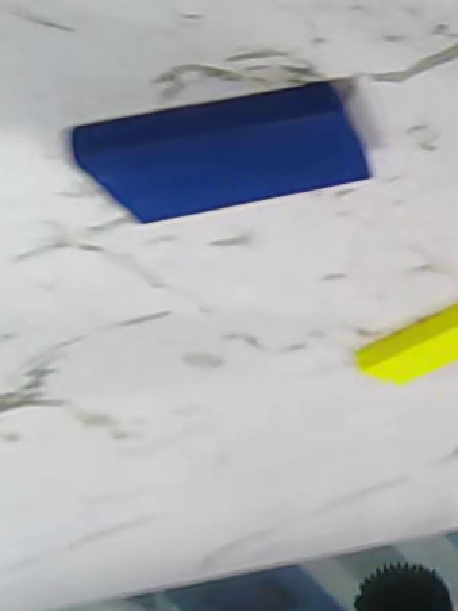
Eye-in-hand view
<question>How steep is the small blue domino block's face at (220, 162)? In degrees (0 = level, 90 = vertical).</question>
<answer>1 deg</answer>
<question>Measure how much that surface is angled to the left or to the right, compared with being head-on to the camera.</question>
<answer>Right by 6 deg</answer>
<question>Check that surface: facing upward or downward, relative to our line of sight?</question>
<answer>Down</answer>
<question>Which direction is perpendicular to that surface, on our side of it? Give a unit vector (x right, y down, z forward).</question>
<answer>[0.10, 0.85, -0.51]</answer>
